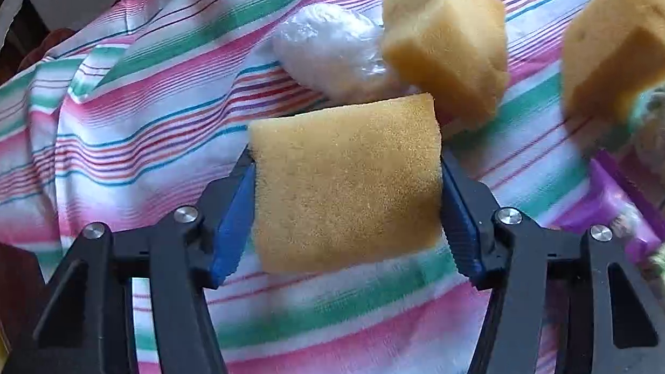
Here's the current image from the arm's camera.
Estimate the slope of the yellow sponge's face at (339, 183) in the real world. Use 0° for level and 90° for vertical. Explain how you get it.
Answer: Normal (right, down, forward): x=-0.07, y=0.01, z=-1.00
Up: x=-0.15, y=-0.24, z=-0.96
Result: 16°
